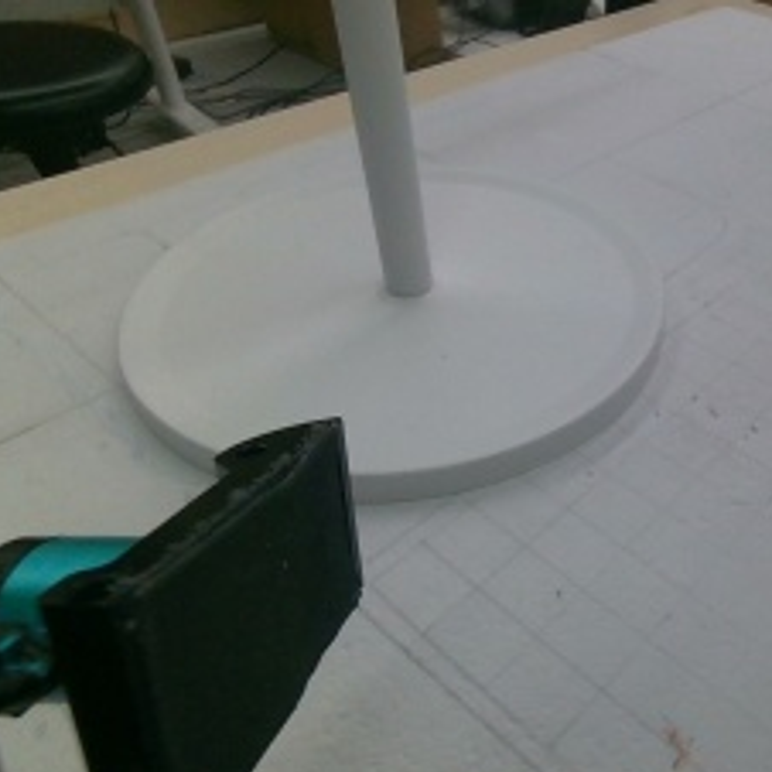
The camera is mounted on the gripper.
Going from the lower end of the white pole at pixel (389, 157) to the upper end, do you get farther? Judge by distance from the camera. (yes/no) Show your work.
Ends: upper (365, 1); lower (410, 296)
Axis, lower to upper (right, down, forward): (-0.14, -0.76, -0.63)
Result: No.

